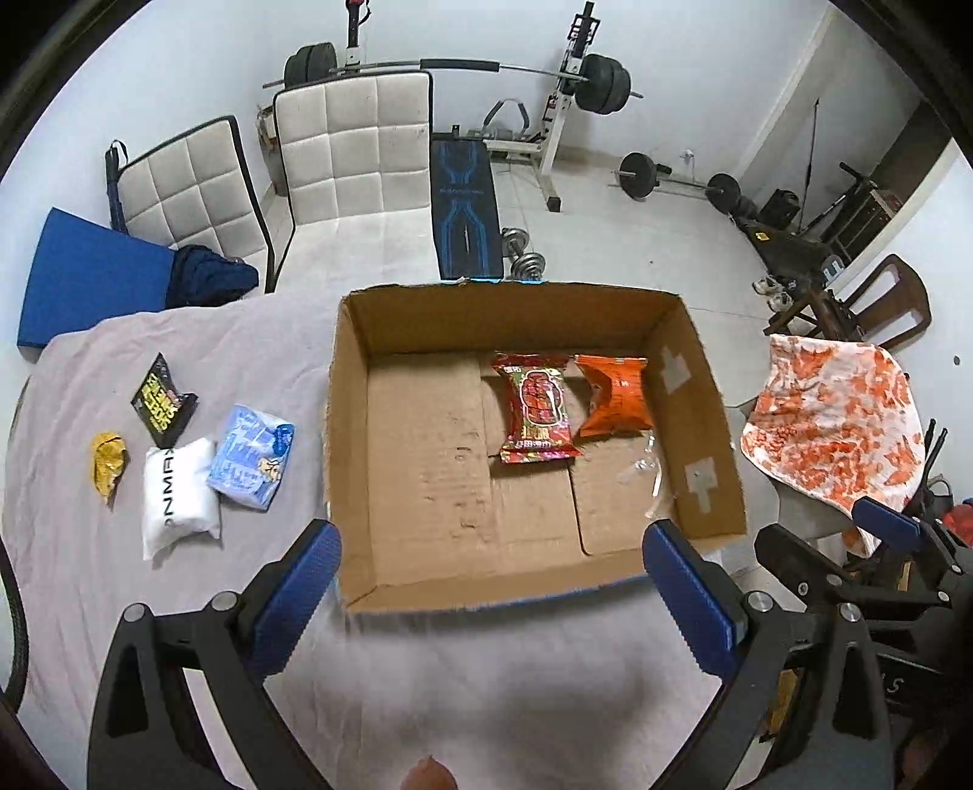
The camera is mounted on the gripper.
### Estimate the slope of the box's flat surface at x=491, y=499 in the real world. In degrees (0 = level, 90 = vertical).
1°.

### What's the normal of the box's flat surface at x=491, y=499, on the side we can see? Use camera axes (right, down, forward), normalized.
x=0.11, y=-0.39, z=-0.91

